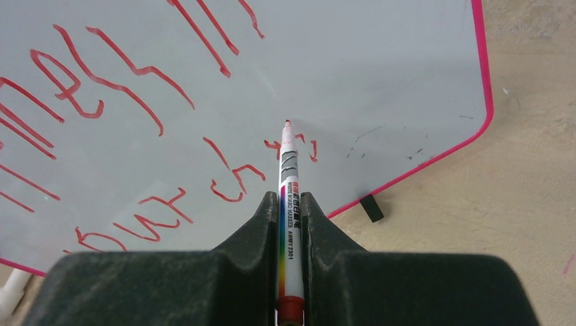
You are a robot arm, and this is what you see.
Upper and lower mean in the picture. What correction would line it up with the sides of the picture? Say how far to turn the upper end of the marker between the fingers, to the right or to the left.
Turn it 1° right.
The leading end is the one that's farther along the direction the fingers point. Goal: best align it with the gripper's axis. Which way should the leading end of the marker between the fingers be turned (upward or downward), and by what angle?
Turn it 14° up.
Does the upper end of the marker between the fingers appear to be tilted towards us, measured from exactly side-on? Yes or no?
No.
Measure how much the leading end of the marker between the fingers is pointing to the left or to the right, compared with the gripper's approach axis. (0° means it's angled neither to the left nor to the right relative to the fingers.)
1° left.
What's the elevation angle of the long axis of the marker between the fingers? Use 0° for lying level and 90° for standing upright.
33°.
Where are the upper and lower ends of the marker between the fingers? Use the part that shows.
(288, 120) and (291, 325)
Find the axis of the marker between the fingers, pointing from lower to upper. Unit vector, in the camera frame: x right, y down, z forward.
(0.00, -0.52, 0.85)
